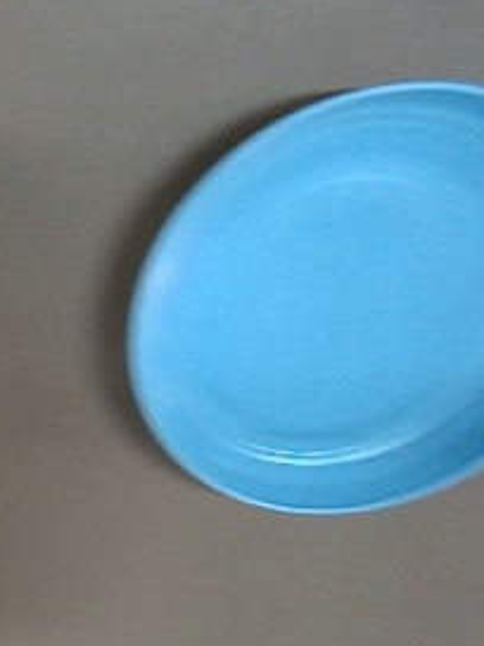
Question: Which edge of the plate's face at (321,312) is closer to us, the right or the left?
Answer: Left

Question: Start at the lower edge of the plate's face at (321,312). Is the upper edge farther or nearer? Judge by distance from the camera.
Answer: Nearer

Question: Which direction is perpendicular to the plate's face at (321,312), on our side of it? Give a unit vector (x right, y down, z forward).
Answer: [0.37, 0.31, -0.87]

